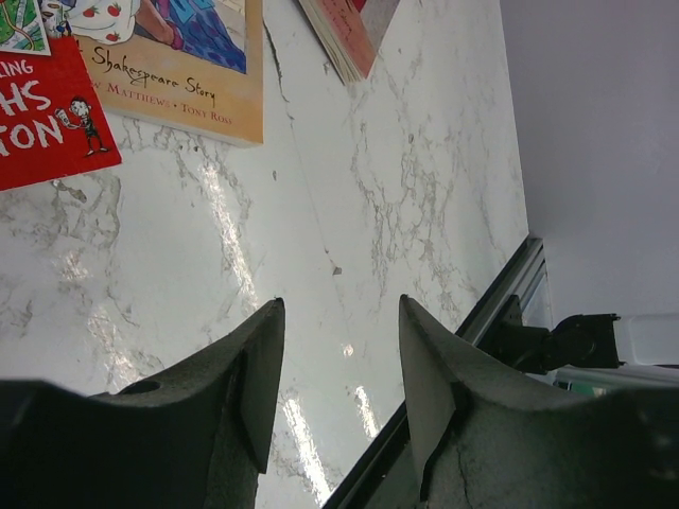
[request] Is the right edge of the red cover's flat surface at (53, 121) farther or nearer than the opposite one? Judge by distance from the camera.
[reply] farther
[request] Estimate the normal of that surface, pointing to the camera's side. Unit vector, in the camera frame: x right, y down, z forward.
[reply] x=0.68, y=0.00, z=-0.73
